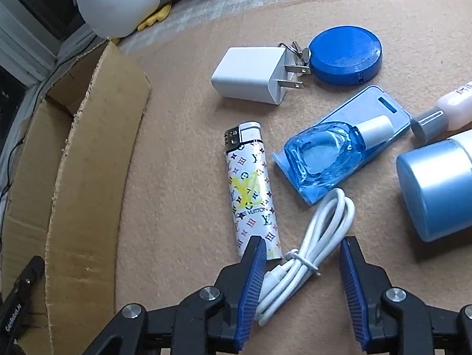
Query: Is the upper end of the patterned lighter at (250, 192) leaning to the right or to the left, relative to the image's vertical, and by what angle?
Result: Left by 10 degrees.
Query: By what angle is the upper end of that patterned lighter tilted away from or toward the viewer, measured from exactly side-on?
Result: Away by 22 degrees.
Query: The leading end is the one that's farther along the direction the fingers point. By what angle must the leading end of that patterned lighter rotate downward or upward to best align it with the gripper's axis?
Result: Turn it down by 53 degrees.
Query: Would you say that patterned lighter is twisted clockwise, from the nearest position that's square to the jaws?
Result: Nope.
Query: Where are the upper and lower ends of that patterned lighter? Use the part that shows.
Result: (240, 123) and (263, 261)
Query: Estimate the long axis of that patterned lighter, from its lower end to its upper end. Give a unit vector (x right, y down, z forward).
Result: [-0.13, -0.91, 0.40]
